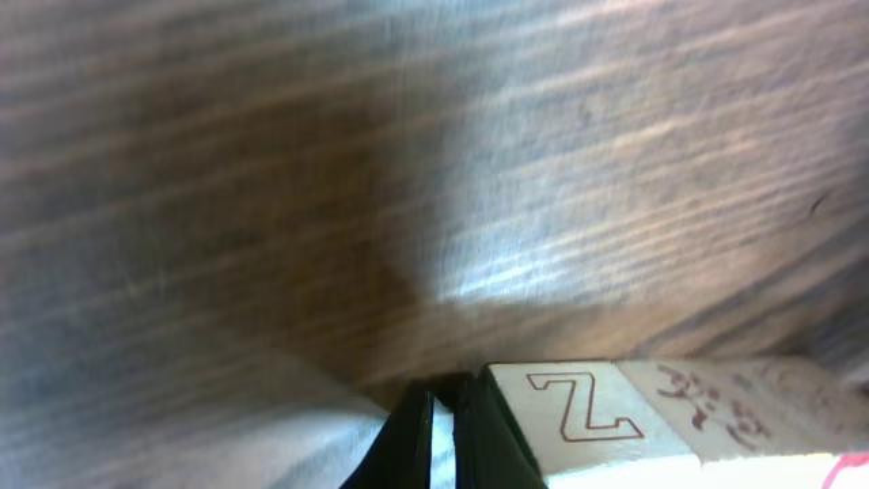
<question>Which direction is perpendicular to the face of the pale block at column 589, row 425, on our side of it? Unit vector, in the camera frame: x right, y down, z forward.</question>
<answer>(0.11, -0.92, -0.37)</answer>
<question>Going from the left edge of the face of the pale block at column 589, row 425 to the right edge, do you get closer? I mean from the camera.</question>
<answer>nope</answer>
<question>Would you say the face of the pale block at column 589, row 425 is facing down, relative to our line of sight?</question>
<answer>nope</answer>
